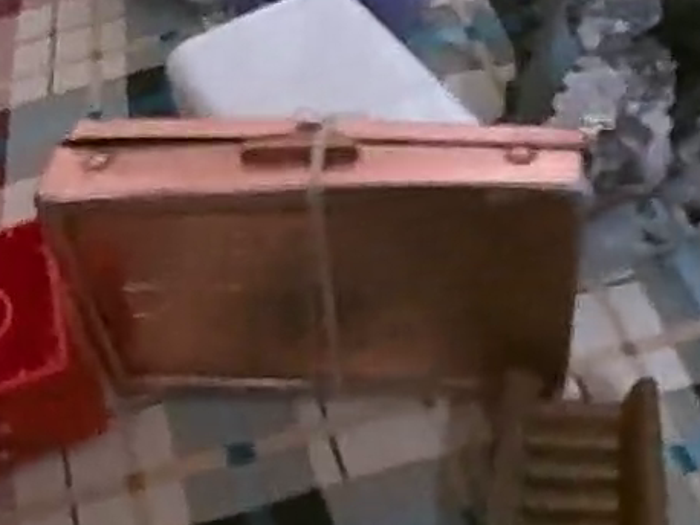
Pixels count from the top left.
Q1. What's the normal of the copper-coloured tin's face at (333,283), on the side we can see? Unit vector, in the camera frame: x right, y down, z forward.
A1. x=-0.09, y=0.68, z=-0.73

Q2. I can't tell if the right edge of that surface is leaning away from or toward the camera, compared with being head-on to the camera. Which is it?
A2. Toward.

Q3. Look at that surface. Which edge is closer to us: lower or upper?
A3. Upper.

